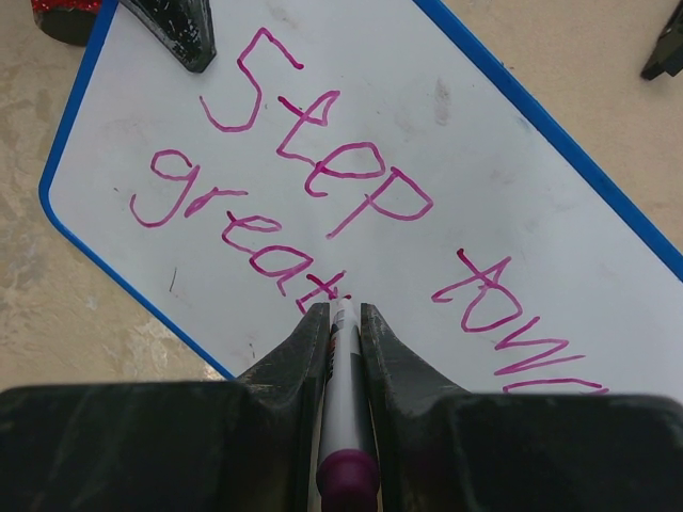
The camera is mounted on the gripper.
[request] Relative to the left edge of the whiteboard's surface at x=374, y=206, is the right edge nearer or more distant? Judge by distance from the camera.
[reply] nearer
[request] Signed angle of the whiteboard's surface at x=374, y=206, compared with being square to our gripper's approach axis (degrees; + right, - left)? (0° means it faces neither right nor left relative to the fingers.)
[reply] -19
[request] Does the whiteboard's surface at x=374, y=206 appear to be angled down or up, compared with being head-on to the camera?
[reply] down
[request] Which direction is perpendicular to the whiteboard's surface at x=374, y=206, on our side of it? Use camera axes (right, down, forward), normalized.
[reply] [-0.31, 0.40, -0.86]
